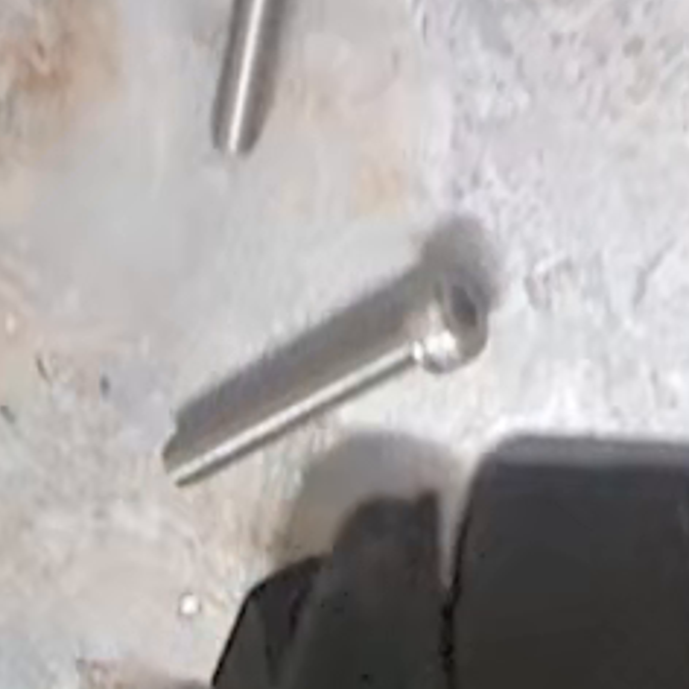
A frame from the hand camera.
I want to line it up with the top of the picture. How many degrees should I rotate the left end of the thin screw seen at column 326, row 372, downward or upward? Turn it 28° upward.
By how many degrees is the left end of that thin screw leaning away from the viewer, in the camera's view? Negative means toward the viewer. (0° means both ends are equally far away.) 33
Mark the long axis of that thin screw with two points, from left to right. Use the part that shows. column 161, row 458 and column 483, row 289
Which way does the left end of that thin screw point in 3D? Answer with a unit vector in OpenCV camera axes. [-0.77, 0.34, 0.53]
